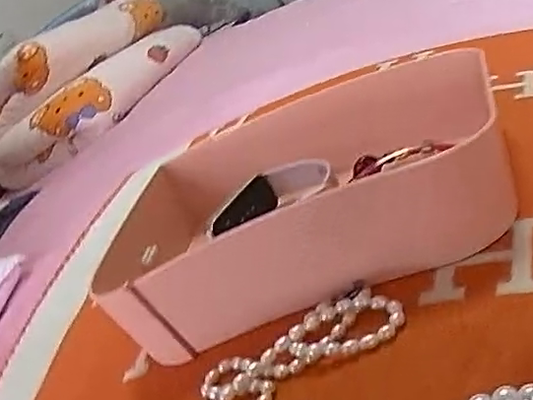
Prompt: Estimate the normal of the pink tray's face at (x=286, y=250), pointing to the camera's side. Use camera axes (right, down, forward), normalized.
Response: x=-0.14, y=0.52, z=-0.85

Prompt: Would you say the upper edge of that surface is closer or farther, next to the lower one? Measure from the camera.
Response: Closer.

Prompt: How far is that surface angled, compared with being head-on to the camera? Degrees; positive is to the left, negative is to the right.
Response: 7

